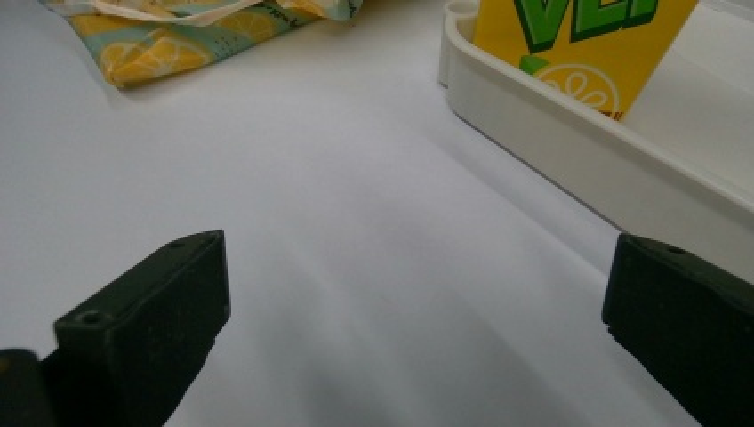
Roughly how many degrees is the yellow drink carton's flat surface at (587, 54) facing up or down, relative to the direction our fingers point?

down by 33°

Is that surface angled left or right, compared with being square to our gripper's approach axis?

left

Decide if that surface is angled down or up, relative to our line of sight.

down

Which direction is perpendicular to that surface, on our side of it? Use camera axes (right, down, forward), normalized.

(-0.42, 0.70, -0.58)

